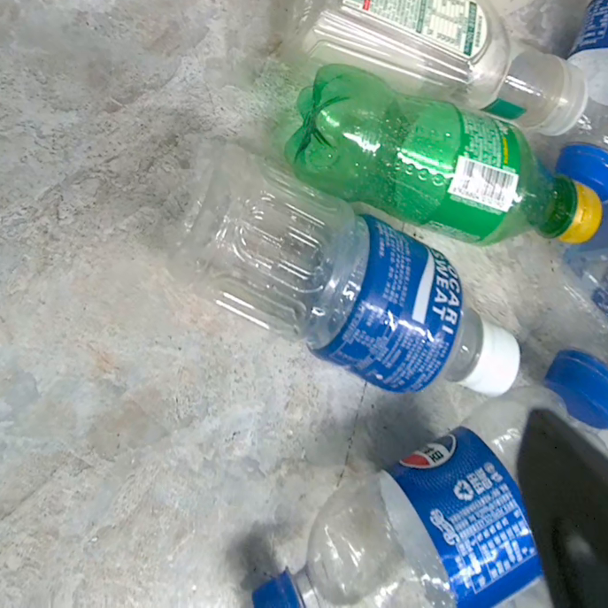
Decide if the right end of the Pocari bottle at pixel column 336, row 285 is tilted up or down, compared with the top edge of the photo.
Down

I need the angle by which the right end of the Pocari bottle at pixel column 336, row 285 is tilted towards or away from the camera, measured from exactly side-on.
Away by 22°

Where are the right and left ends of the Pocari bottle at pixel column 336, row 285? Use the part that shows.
column 518, row 369 and column 179, row 212

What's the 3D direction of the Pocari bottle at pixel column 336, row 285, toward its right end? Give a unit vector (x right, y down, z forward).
(0.89, 0.35, 0.30)

